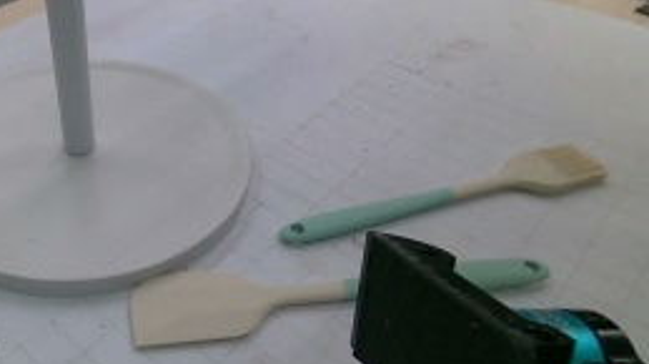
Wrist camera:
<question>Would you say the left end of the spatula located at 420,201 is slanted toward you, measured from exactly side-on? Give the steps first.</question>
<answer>Ends: left 281,237; right 601,156
Axis, right to left (right, down, forward): (-0.83, 0.19, -0.52)
Result: yes</answer>
